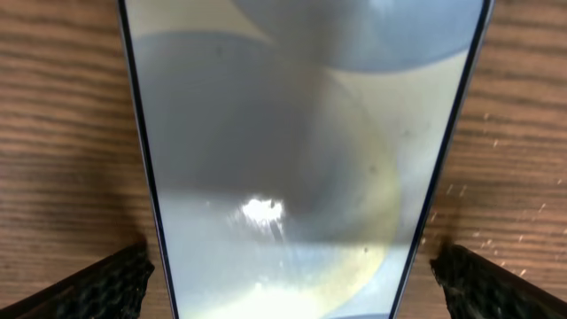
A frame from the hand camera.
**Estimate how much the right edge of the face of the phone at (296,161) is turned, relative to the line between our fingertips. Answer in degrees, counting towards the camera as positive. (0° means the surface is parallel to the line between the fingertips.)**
-1

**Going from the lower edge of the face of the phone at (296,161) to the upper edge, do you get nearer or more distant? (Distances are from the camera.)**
nearer

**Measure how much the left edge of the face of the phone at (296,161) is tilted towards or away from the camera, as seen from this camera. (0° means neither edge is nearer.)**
towards by 3°

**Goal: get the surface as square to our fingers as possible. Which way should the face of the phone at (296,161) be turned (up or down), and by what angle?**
turn it down by 1°

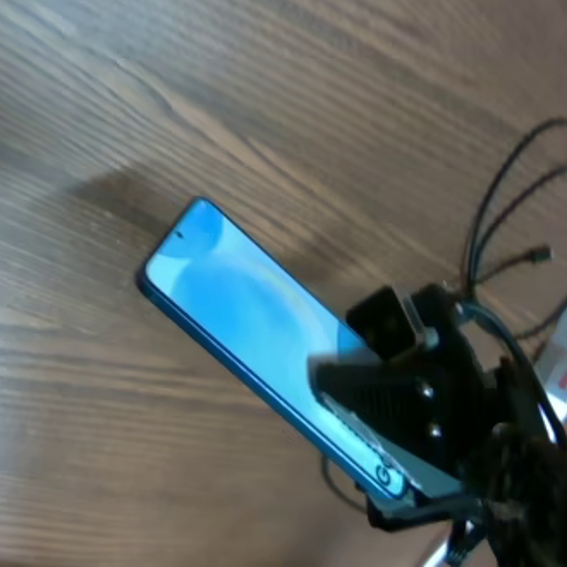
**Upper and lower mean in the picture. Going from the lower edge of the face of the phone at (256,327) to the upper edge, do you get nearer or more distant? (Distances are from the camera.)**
more distant

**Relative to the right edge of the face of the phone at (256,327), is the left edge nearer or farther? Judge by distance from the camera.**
nearer

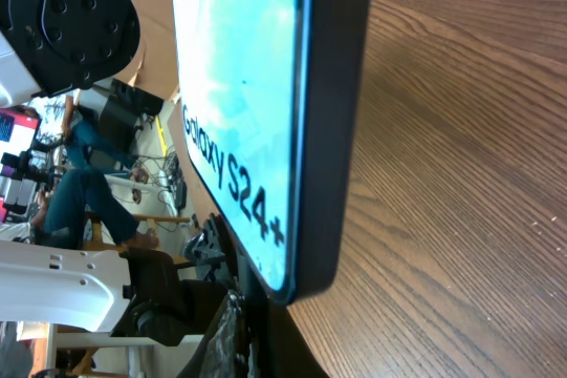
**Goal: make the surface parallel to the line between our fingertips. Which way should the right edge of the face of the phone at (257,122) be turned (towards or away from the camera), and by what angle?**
turn it away from the camera by 67°

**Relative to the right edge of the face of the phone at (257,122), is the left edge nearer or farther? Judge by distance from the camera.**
farther

